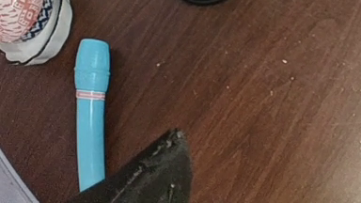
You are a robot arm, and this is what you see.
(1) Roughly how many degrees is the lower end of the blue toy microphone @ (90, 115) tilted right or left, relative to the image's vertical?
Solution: 0 degrees
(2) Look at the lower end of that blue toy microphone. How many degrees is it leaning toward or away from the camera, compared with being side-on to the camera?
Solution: 5 degrees away from the camera
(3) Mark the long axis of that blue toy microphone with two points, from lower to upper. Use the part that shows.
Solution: (94, 191) and (94, 39)
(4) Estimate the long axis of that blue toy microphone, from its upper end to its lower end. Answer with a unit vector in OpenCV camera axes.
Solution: x=-0.02, y=1.00, z=0.02
